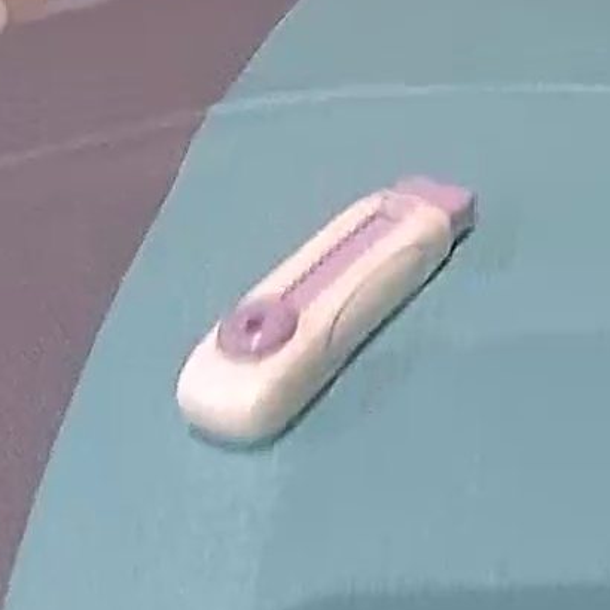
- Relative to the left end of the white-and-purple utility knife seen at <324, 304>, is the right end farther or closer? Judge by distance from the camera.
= Farther.
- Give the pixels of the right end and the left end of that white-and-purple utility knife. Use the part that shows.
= <462, 182> and <199, 438>
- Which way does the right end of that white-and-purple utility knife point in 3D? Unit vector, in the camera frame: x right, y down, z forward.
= x=0.59, y=-0.58, z=0.56
